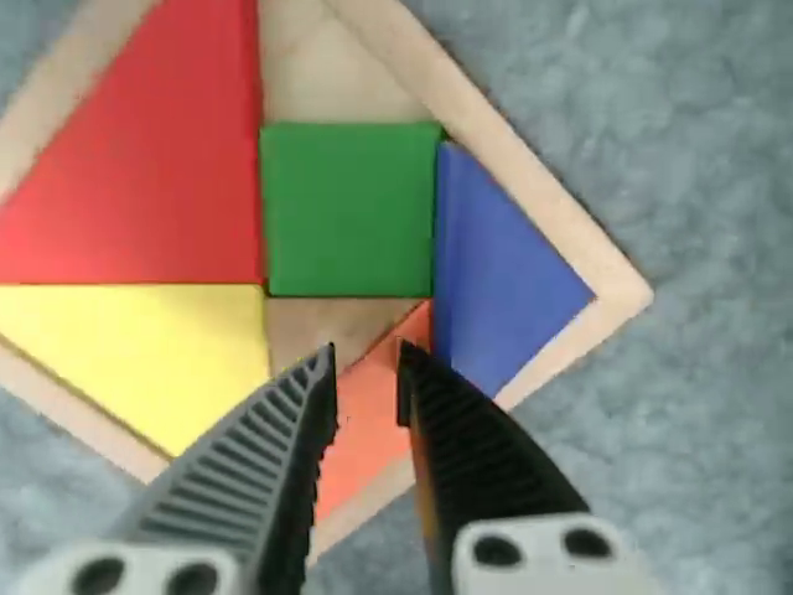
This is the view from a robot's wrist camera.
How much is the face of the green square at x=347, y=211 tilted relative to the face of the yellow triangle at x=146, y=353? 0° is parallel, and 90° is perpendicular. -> 2 degrees
